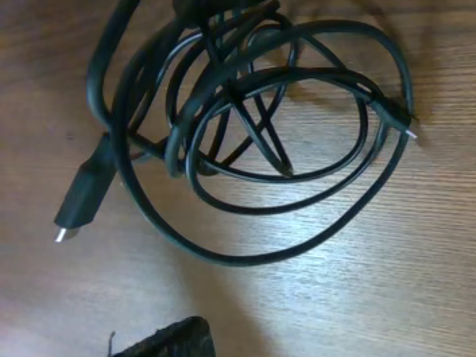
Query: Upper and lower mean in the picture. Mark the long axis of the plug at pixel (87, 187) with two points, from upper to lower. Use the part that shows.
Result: (114, 136) and (59, 242)
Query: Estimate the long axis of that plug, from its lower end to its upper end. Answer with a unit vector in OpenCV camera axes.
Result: x=0.43, y=-0.86, z=-0.27
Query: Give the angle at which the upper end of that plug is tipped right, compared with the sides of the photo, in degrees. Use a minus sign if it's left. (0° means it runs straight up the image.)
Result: 27
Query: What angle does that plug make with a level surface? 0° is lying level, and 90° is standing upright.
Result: 26 deg.
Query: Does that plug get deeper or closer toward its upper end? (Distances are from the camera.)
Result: Closer.
